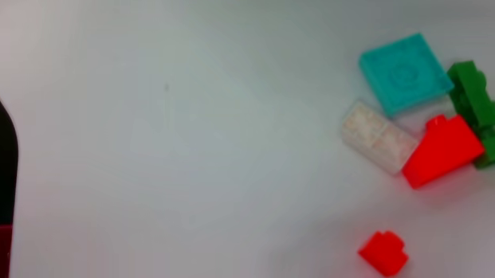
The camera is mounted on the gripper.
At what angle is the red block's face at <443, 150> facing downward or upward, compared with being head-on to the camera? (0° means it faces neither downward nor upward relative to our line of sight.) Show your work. Normal (right, down, forward): x=-0.05, y=-0.33, z=-0.94
Result: 19 degrees upward
